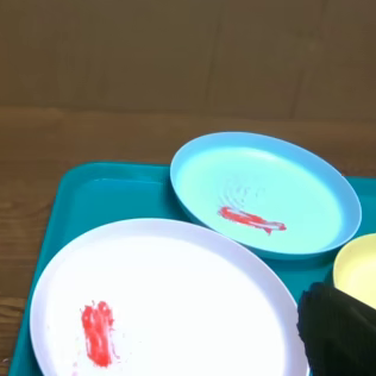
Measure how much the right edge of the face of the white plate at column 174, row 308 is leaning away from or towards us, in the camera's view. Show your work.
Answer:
Normal (right, down, forward): x=0.15, y=-0.82, z=-0.56
Result: Away by 11 degrees.
